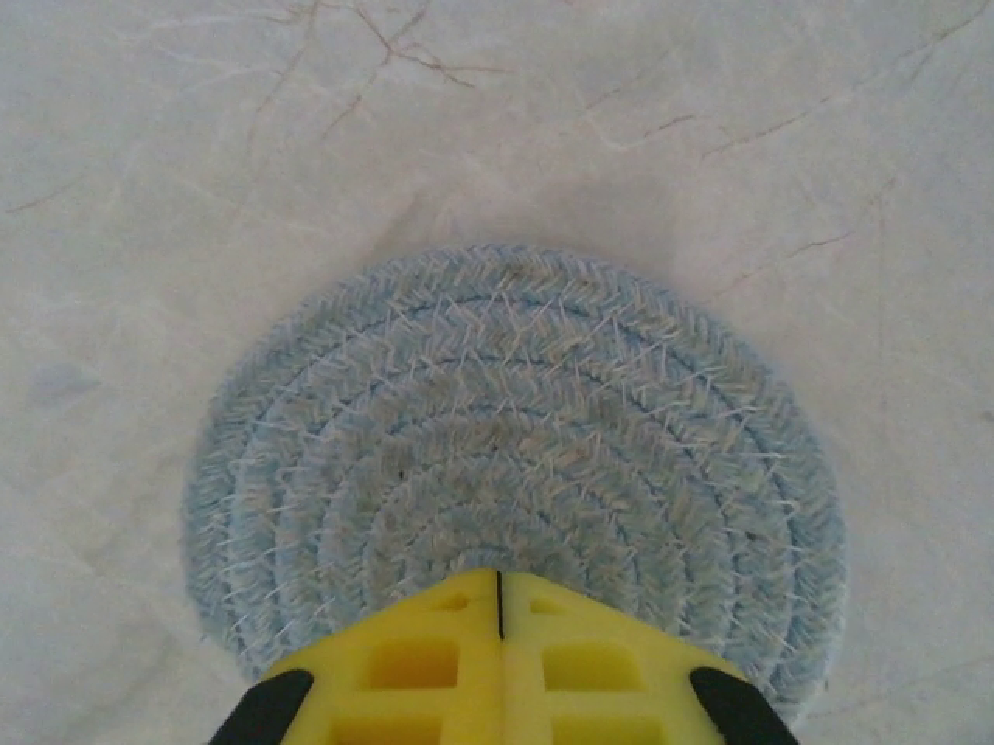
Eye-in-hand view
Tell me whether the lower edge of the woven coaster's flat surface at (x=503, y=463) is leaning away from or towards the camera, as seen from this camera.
Away

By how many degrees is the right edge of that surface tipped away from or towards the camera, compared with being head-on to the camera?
Towards by 7 deg

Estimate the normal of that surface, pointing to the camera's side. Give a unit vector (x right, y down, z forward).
x=-0.12, y=0.19, z=-0.97

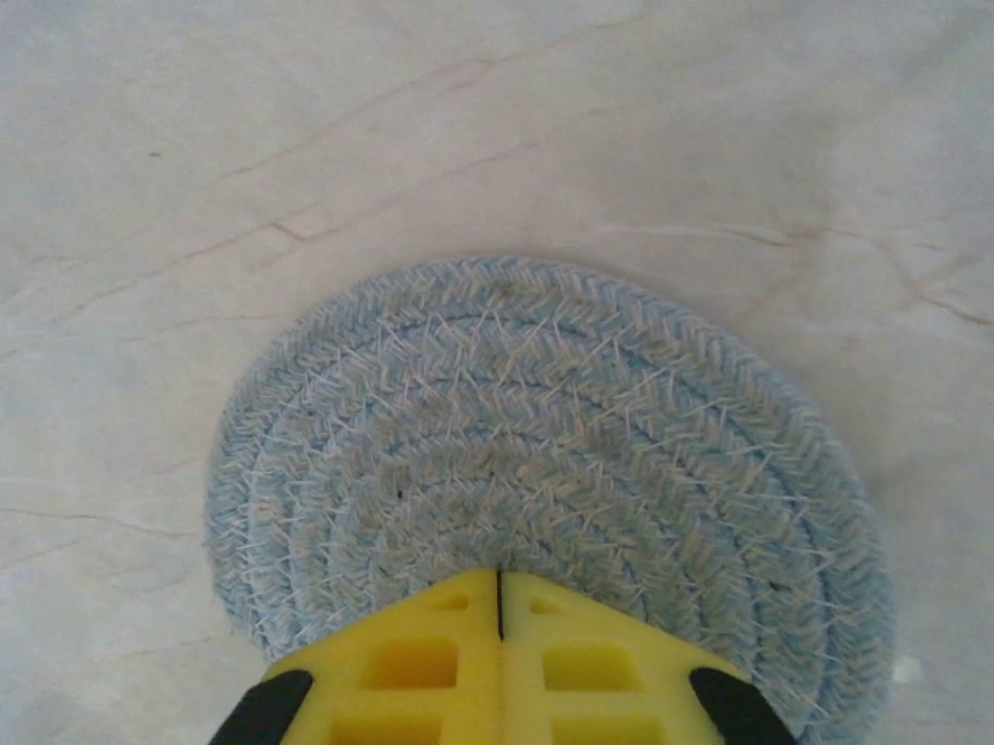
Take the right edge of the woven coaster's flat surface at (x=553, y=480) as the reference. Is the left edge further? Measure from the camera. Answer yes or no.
Yes

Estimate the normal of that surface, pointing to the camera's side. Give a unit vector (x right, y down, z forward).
x=-0.28, y=0.22, z=-0.93

